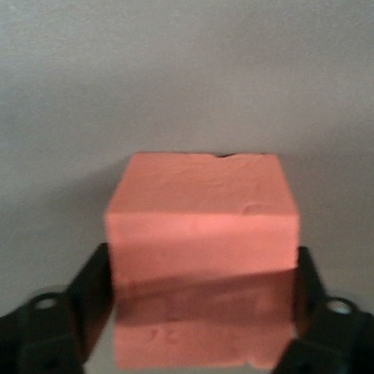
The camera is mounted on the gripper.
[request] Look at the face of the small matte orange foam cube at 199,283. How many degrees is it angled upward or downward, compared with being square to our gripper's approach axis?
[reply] 7° down
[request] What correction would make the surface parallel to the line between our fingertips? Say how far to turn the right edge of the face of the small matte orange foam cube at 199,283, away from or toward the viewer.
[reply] Turn it 3° toward the viewer
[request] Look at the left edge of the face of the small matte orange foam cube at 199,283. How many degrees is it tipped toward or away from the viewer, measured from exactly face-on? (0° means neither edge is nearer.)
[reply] 1° away
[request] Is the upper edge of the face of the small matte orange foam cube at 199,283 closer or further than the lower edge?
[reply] Closer
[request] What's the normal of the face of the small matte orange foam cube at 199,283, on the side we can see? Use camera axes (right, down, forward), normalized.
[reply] (-0.05, 0.35, -0.94)
